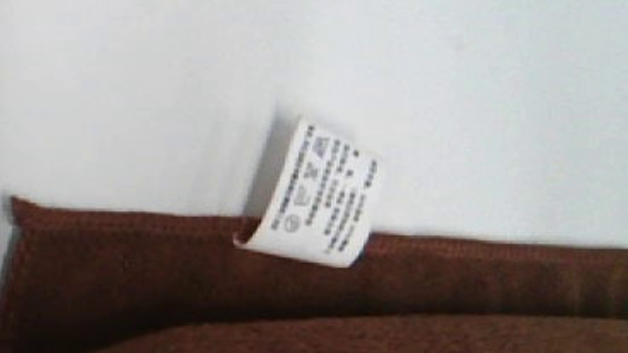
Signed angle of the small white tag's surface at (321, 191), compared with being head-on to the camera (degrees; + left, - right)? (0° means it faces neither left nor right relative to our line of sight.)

-33

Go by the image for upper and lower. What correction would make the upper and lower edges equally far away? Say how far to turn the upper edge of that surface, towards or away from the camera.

turn it 6 degrees towards the camera

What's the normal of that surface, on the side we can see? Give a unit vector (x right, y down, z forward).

[0.54, -0.10, -0.84]

